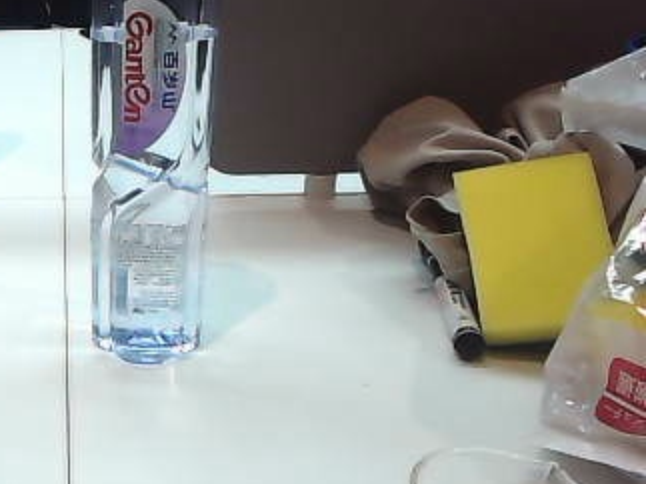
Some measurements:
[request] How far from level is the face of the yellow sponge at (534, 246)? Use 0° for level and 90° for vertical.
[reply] 46°.
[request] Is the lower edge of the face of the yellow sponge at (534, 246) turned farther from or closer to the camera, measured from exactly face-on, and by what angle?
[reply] 23° closer to the camera.
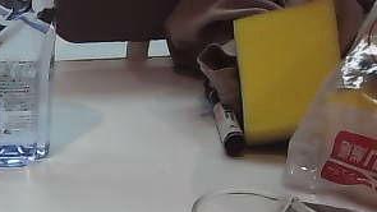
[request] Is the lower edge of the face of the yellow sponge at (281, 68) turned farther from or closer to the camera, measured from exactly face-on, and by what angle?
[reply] 29° closer to the camera.
